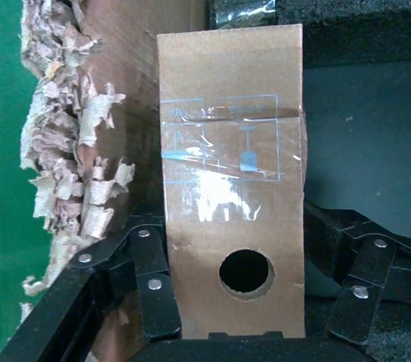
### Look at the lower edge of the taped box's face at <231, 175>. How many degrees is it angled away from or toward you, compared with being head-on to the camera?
0 degrees

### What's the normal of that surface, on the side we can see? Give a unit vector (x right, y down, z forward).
(-0.10, 0.03, -0.99)

